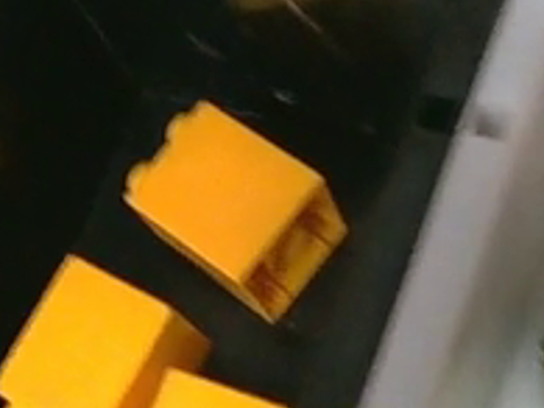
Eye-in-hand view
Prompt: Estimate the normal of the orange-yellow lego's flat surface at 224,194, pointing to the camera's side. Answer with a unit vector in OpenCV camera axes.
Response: (-0.27, -0.38, -0.89)

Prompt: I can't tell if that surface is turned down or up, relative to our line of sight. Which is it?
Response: Up

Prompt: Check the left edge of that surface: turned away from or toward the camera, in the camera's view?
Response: Away

